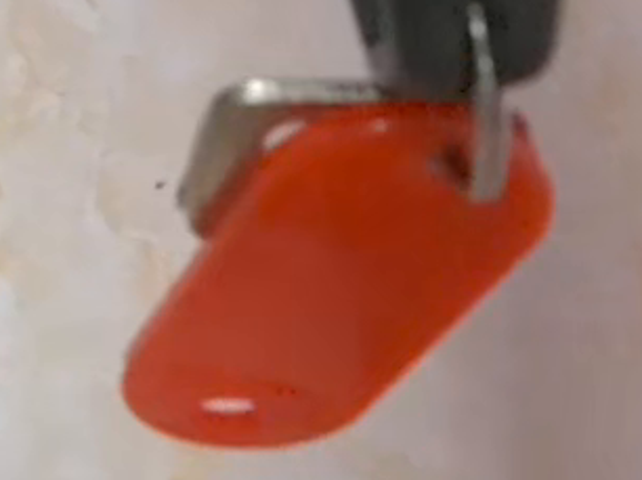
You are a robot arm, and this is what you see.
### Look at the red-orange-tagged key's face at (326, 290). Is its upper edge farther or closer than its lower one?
closer

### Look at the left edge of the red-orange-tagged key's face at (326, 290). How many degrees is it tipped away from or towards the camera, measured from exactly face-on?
away by 6°

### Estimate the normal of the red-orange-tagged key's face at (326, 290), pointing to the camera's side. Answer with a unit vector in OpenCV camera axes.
(-0.07, 0.79, -0.61)

